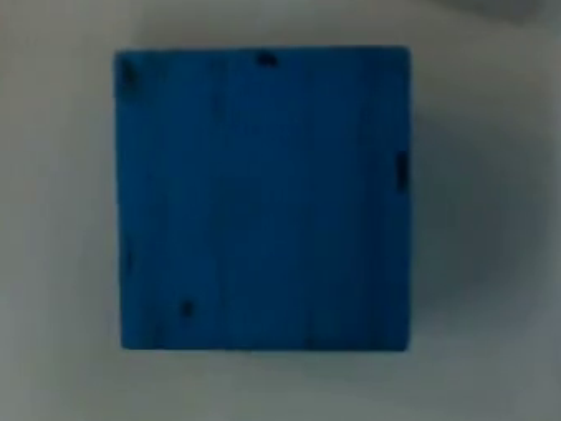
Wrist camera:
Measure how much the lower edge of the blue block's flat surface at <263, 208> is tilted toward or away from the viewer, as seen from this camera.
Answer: 8° toward
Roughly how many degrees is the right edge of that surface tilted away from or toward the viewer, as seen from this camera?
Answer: 5° toward
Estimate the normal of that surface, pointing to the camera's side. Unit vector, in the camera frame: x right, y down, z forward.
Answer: (-0.07, -0.13, -0.99)
